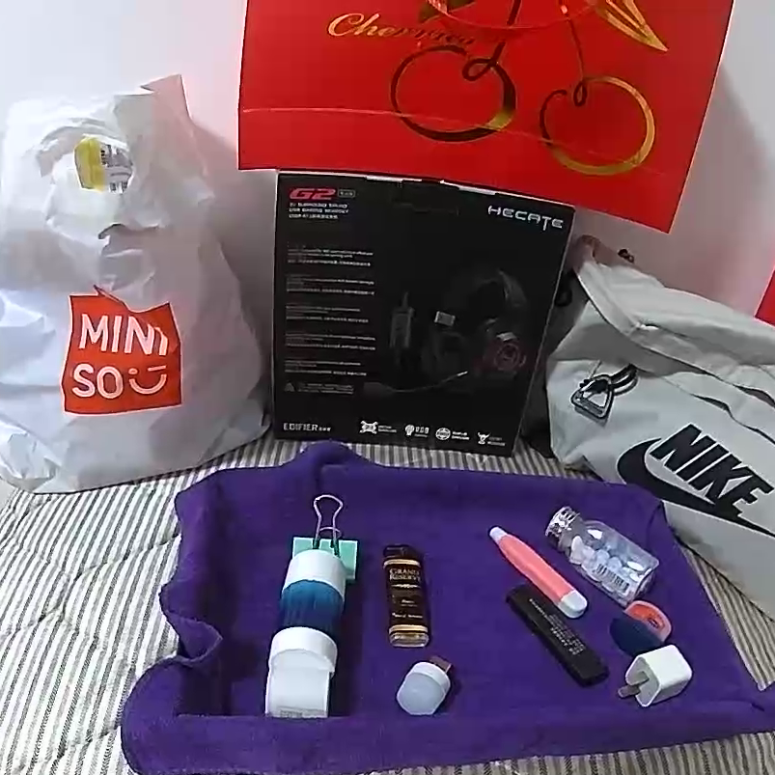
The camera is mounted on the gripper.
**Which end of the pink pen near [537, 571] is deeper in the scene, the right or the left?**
left

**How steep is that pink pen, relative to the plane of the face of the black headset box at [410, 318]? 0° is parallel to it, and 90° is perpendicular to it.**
58 deg

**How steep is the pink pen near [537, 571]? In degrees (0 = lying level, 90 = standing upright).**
0 deg

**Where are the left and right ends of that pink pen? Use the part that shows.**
[491, 529] and [582, 614]

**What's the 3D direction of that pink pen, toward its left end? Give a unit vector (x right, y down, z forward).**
x=-0.55, y=-0.40, z=0.73

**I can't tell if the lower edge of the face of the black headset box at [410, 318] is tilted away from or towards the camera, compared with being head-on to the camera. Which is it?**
away

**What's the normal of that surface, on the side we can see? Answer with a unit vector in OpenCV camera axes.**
x=0.02, y=0.45, z=-0.89

